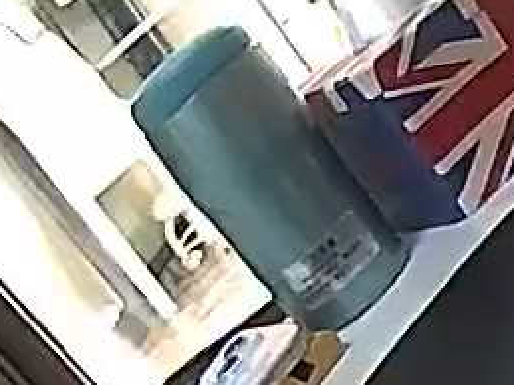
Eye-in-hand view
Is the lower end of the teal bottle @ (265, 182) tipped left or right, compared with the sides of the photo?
right
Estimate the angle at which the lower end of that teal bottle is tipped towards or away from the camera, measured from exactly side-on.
away from the camera by 9 degrees
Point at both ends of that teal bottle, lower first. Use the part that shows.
(362, 312) and (172, 51)
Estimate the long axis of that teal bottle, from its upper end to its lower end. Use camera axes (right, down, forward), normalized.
x=0.62, y=0.77, z=0.16
